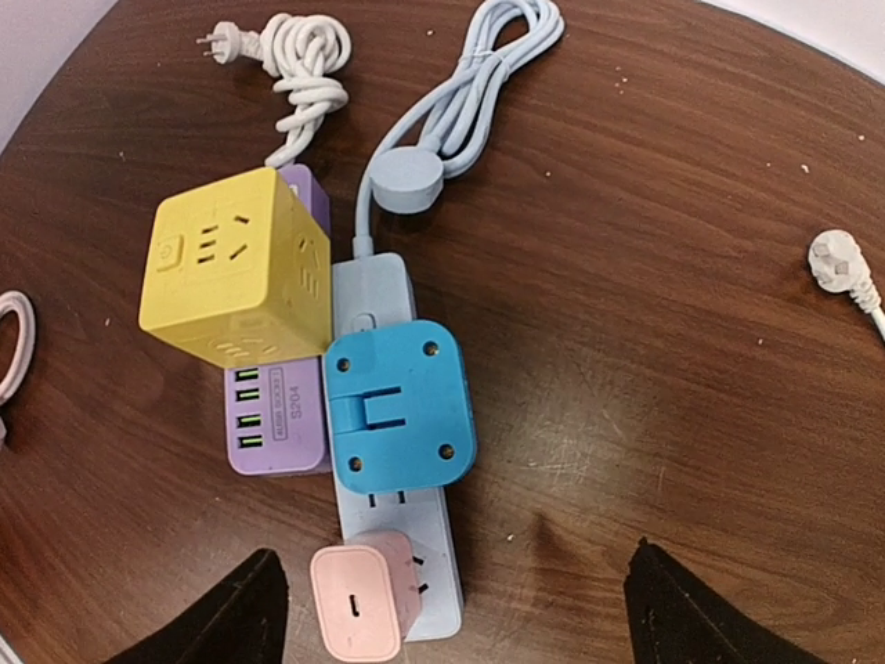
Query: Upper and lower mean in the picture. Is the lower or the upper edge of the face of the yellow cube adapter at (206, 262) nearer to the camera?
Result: The lower edge.
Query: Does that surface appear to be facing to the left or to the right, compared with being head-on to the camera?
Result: To the left.
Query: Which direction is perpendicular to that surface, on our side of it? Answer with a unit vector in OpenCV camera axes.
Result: [-0.14, -0.31, -0.94]
